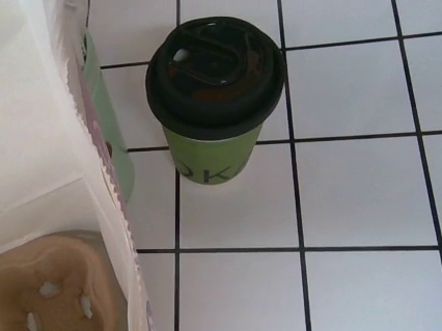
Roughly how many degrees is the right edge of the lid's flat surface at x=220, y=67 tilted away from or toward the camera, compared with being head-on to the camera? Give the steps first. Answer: Normal (right, down, forward): [0.06, -0.41, -0.91]
Result: Away by 3 degrees
